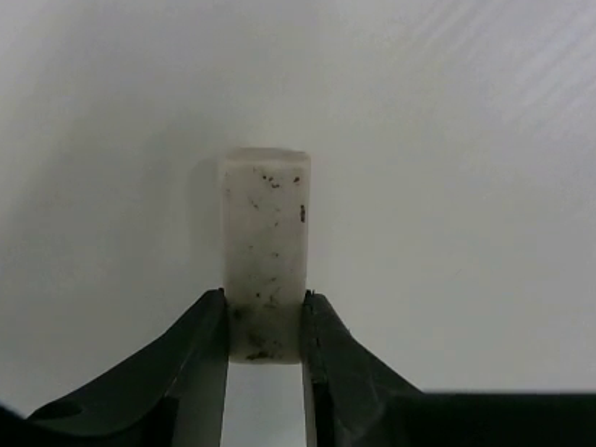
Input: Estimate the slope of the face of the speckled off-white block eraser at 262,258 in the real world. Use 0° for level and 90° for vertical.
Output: 6 degrees
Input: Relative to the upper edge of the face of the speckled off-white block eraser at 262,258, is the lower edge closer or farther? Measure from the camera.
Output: Farther
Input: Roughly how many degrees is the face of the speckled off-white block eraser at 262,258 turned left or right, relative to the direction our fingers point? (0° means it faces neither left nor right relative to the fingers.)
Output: Right by 1 degree
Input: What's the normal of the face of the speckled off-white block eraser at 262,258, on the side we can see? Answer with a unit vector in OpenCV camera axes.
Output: [0.04, 0.32, -0.95]
